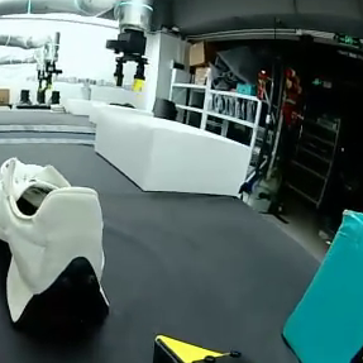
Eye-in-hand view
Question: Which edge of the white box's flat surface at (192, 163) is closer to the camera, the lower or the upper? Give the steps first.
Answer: Normal (right, down, forward): (0.54, 0.37, -0.75)
Result: Upper

